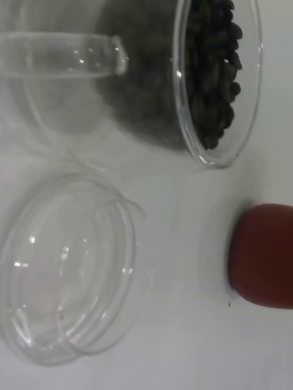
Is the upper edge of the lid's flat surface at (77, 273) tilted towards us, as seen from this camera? Yes.
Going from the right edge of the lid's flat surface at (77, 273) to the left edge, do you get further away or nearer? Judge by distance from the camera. Nearer.
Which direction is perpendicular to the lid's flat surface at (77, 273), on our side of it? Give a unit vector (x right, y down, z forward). x=0.84, y=0.12, z=-0.53
